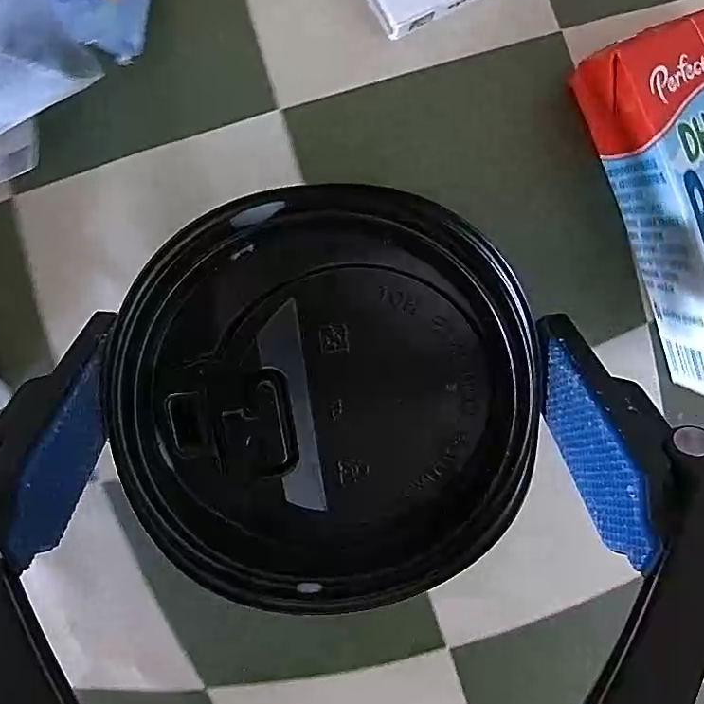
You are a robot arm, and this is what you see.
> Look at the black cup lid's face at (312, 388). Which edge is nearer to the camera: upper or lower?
the upper edge
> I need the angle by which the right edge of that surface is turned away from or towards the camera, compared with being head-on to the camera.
away from the camera by 1 degree
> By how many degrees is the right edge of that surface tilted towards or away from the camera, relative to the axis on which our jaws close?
away from the camera by 2 degrees
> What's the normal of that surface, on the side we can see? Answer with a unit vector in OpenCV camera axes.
(0.08, 0.16, -0.98)
